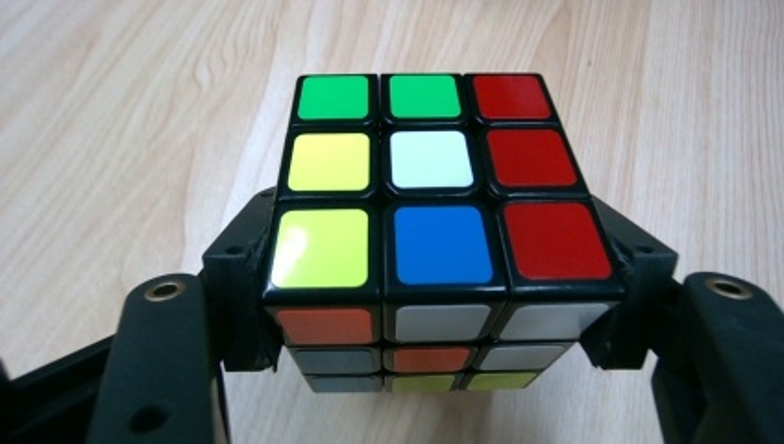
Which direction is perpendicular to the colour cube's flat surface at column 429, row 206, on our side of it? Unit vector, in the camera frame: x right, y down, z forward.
[0.00, -0.52, -0.85]
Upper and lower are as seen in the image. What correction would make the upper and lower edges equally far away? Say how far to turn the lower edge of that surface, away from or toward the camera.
Turn it 34° away from the camera.
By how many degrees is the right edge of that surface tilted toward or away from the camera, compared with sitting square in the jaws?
0°.
